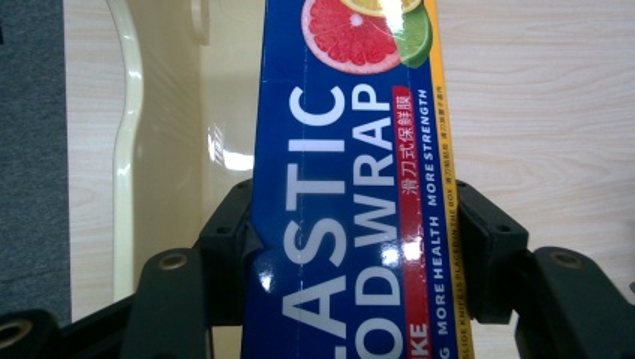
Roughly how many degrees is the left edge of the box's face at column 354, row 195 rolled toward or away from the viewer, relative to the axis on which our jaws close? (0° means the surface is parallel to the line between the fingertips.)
toward the viewer by 1°
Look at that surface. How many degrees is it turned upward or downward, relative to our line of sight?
upward by 13°
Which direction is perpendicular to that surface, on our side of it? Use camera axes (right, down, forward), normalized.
(0.02, -0.27, -0.96)
